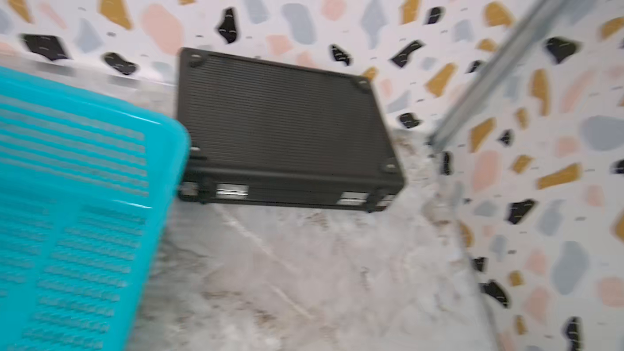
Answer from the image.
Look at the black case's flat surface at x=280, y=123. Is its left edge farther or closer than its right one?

closer

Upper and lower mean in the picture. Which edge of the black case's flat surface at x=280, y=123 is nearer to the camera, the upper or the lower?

lower

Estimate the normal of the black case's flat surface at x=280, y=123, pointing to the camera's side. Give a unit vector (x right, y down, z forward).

(0.32, -0.65, -0.69)

